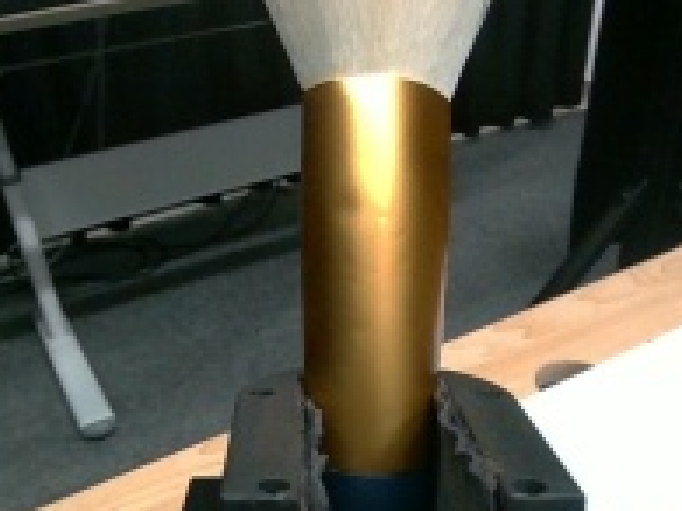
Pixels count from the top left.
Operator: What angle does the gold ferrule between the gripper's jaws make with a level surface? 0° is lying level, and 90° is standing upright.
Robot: 64 deg
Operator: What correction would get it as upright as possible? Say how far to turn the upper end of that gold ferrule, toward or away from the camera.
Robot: turn it 26 deg toward the camera
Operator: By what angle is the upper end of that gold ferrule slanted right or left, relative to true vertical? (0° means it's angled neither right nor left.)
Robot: 4 deg right
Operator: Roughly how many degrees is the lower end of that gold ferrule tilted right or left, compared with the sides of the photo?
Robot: 0 deg
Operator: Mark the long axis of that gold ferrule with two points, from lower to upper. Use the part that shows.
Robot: column 375, row 470 and column 376, row 77
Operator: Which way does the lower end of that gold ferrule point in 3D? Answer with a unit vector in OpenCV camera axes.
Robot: [0.01, 1.00, -0.01]
